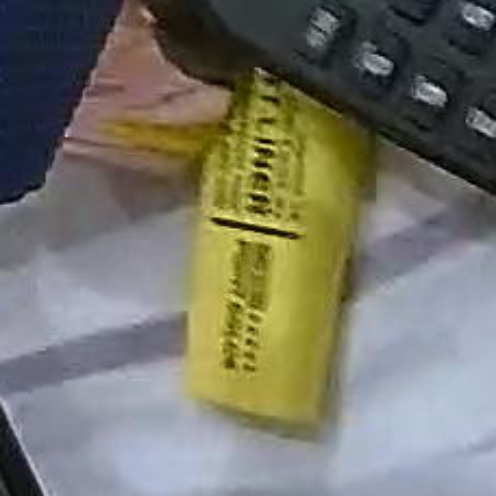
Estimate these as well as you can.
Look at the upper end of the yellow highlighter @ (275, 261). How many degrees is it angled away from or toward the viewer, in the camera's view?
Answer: 7° toward.
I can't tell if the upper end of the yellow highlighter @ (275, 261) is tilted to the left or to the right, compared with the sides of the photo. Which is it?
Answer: Right.
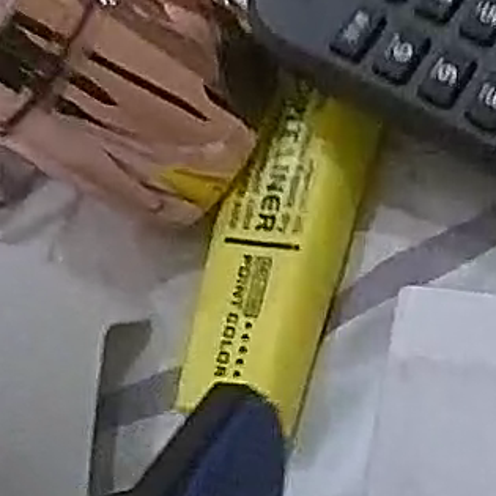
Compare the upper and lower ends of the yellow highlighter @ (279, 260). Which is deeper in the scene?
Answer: Upper.
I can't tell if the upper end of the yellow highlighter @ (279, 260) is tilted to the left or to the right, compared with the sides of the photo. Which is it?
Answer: Right.
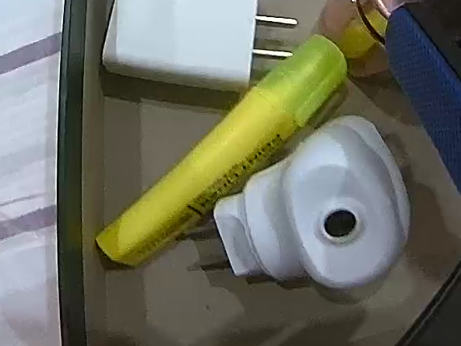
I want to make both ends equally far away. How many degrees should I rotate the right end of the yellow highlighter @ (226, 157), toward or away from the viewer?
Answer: Turn it 2° toward the viewer.
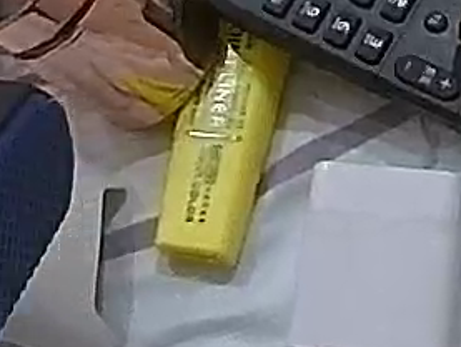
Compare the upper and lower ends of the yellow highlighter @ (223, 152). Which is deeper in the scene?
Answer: Upper.
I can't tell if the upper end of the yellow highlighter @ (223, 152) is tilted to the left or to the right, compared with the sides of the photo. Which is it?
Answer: Right.
